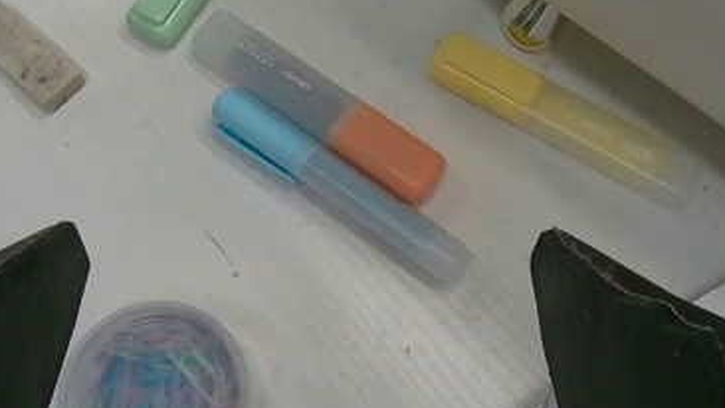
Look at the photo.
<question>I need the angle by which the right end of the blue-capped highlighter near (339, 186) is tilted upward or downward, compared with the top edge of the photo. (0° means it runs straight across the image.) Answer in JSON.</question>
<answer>{"direction": "down", "degrees": 34}</answer>
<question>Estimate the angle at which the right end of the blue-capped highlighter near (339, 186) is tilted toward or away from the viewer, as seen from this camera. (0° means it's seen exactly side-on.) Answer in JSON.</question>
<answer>{"direction": "toward", "degrees": 6}</answer>
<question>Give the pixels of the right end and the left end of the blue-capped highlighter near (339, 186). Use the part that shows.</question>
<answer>(463, 271) and (215, 101)</answer>
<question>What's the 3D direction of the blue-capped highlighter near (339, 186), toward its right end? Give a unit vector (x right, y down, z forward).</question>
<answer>(0.82, 0.56, -0.06)</answer>
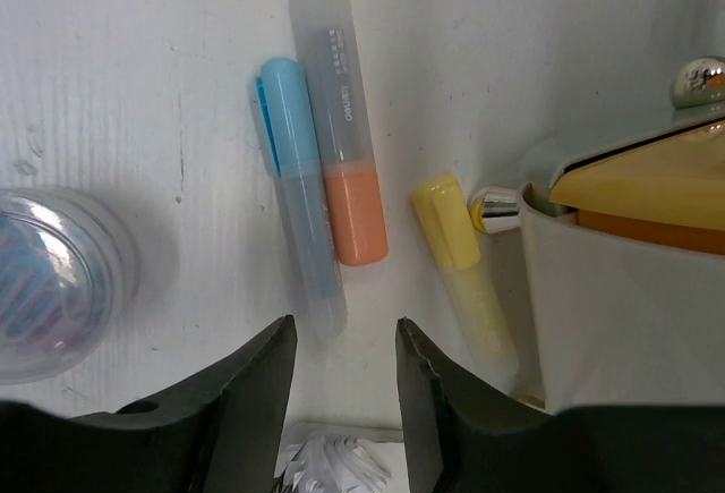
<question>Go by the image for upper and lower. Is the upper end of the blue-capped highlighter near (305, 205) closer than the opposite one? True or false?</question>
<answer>True.</answer>
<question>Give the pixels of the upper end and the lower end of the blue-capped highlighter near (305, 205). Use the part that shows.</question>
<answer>(274, 59) and (334, 337)</answer>
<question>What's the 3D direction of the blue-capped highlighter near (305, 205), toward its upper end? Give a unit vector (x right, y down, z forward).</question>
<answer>(-0.17, -0.95, -0.28)</answer>
